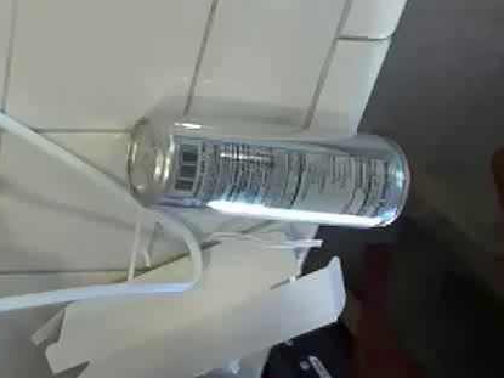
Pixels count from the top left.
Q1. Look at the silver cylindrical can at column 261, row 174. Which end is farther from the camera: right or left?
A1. the right end

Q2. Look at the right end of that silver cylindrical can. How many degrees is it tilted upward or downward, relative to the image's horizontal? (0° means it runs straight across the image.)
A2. downward by 7 deg

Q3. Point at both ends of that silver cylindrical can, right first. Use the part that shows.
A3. column 407, row 191 and column 127, row 157

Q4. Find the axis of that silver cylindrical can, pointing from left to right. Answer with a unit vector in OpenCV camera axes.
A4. [0.88, 0.10, 0.46]

